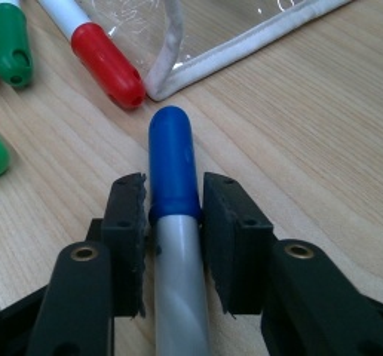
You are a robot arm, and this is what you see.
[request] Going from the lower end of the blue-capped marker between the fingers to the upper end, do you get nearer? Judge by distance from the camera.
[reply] no
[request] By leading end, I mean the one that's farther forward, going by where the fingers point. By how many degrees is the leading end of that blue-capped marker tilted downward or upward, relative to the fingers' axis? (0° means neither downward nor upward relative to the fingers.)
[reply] 43 degrees upward
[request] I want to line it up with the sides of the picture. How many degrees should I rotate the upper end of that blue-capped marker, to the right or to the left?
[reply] turn it 3 degrees to the right
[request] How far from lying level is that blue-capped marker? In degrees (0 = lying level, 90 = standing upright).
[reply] 1 degree
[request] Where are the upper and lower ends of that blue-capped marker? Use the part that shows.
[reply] (169, 107) and (183, 355)
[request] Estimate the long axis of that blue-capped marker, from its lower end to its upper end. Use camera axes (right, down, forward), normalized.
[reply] (-0.08, -0.86, 0.50)
